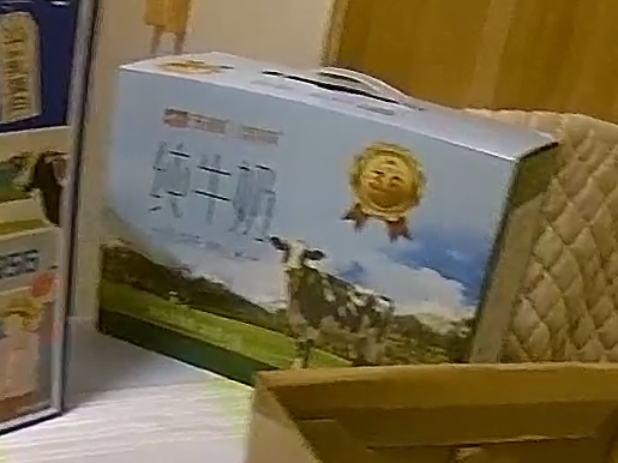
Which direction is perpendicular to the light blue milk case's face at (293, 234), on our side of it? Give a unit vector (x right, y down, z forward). x=-0.43, y=0.19, z=-0.88
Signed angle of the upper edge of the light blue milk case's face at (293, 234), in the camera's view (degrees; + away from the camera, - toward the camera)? -12
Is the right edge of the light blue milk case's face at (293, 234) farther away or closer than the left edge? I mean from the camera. Closer.
